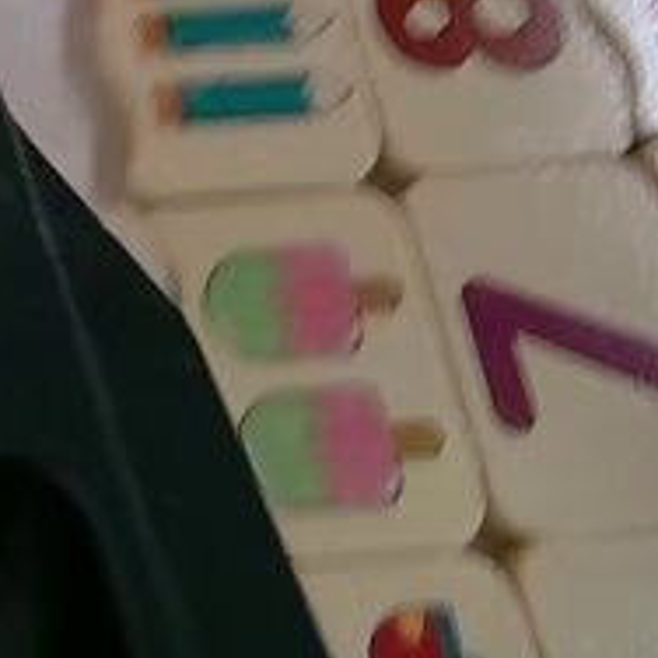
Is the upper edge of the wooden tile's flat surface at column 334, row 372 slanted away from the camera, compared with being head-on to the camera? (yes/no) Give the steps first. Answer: Normal (right, down, forward): (0.37, -0.17, -0.91)
Result: yes
